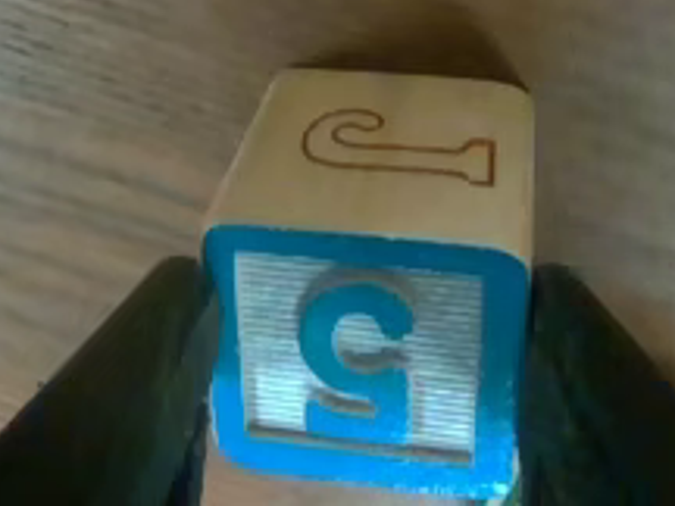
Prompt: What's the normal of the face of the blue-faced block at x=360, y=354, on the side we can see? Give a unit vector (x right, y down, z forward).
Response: x=-0.14, y=0.52, z=-0.84

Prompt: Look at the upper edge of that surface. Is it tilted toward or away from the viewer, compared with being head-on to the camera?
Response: toward

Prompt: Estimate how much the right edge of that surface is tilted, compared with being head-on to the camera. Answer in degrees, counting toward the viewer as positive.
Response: 8

